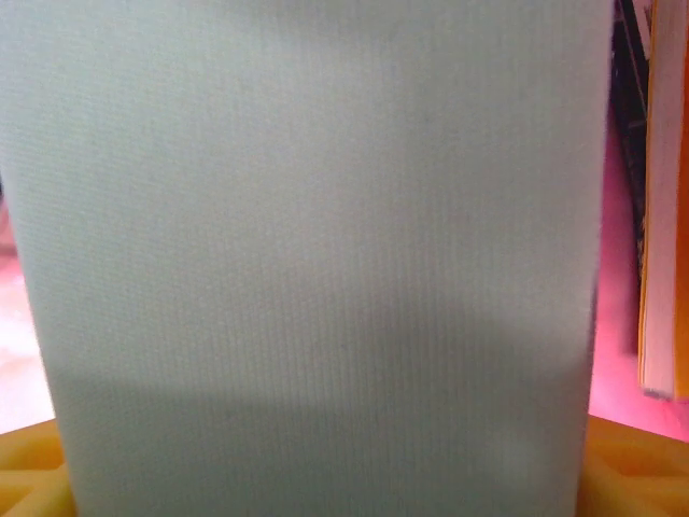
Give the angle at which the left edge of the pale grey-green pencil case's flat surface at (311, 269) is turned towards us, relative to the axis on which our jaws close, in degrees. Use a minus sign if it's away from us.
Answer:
-3
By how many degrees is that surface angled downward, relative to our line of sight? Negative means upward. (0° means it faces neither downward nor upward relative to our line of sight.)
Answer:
11
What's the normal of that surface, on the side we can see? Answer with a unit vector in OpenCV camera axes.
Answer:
x=-0.04, y=0.16, z=-0.99
